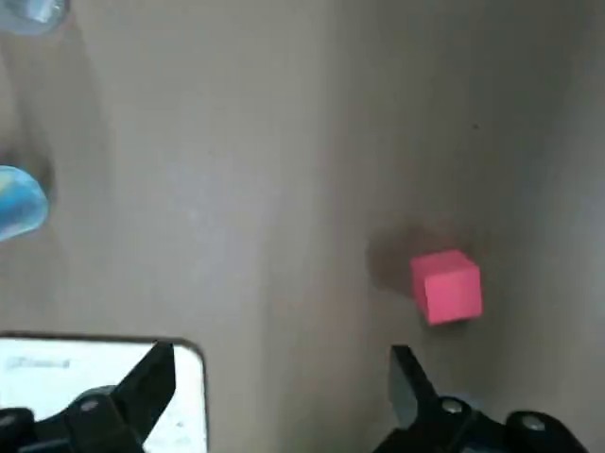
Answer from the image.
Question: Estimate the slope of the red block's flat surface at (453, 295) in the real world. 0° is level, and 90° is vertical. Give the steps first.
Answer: Normal (right, down, forward): (-0.02, 0.17, -0.99)
Up: (0.00, 0.27, -0.96)
Result: 6 degrees

